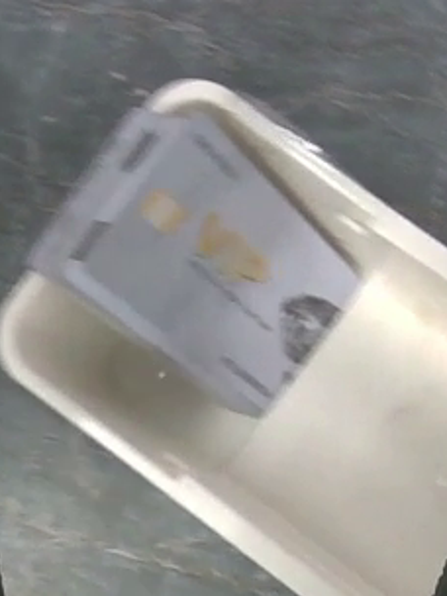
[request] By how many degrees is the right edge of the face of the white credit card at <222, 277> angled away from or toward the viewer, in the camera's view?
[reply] 30 deg away.
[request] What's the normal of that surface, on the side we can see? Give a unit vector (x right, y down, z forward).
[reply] [0.48, 0.26, -0.84]
